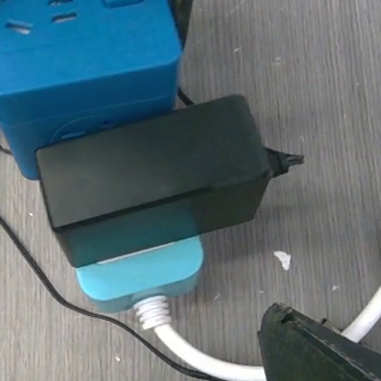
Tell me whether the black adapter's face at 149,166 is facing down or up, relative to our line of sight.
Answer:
Up
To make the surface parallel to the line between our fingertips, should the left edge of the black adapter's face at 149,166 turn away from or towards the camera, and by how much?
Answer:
Turn it towards the camera by 4°
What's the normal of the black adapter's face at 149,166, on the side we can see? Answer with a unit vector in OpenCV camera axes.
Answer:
[0.08, -0.35, -0.94]
